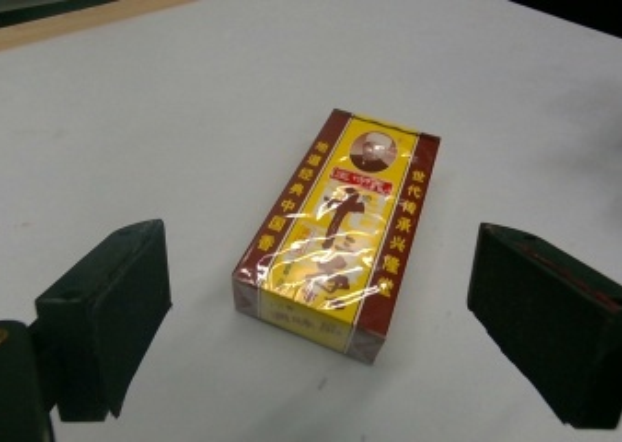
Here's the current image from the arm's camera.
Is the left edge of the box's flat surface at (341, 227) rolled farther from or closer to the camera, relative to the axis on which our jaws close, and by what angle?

2° closer

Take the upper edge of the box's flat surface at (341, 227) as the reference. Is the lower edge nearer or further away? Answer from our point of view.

nearer

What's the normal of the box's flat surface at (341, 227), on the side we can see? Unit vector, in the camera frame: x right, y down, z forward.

x=0.10, y=-0.64, z=-0.76

